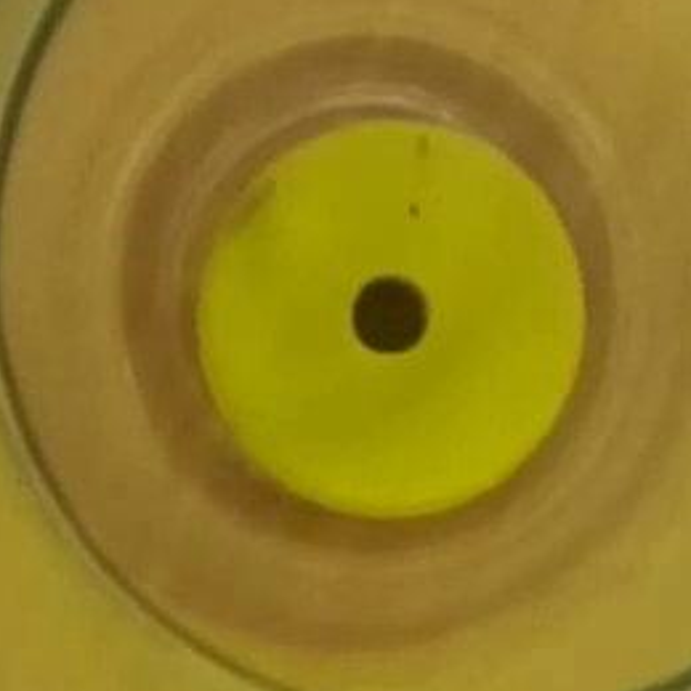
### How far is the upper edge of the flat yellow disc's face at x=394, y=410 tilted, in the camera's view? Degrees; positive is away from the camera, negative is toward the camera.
0

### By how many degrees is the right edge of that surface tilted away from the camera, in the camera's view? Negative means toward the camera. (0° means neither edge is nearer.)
7

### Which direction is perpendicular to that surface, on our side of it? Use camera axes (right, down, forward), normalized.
(0.09, -0.03, -1.00)

